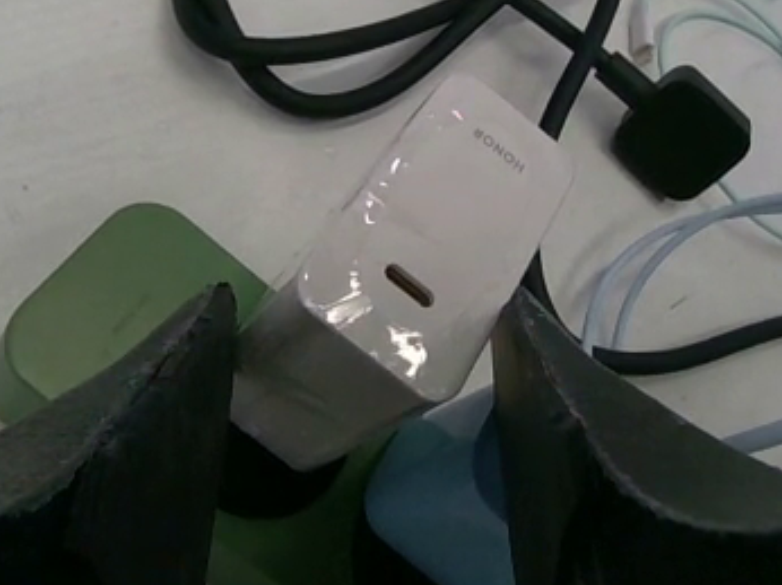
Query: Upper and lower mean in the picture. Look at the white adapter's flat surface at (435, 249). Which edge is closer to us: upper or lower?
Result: Lower.
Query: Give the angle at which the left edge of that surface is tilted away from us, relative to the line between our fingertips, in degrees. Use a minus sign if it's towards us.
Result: -22
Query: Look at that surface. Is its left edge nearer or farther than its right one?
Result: Nearer.
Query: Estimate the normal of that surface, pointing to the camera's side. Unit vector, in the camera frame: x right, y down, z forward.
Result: x=0.37, y=-0.34, z=-0.86
